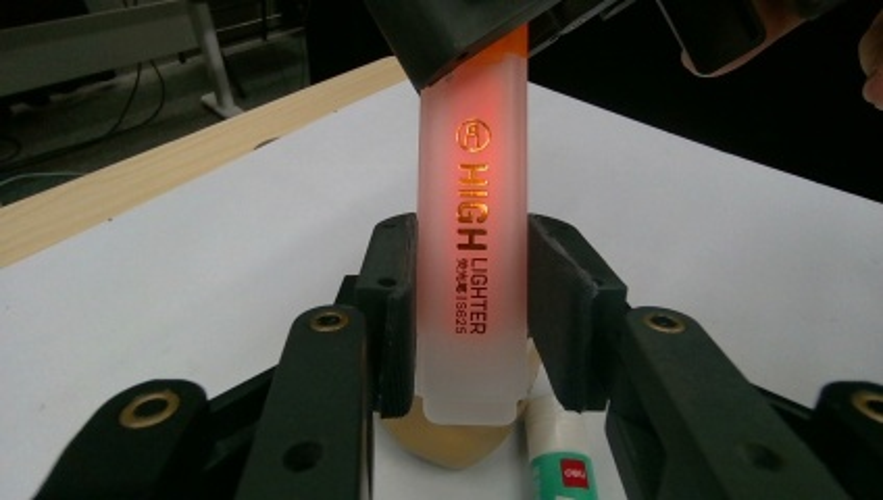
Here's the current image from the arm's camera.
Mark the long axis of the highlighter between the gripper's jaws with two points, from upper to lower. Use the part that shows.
x=473, y=26 and x=473, y=425

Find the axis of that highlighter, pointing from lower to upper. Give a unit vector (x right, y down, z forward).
x=0.00, y=-1.00, z=0.03

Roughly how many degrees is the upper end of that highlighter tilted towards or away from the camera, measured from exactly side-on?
Away by 5 deg.

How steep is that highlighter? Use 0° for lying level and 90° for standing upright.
44 deg.

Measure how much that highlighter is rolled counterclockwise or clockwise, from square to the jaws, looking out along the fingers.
0 deg.

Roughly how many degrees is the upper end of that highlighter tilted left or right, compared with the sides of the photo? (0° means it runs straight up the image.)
0 deg.

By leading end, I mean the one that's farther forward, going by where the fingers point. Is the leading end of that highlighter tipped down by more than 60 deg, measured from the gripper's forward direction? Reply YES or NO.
NO

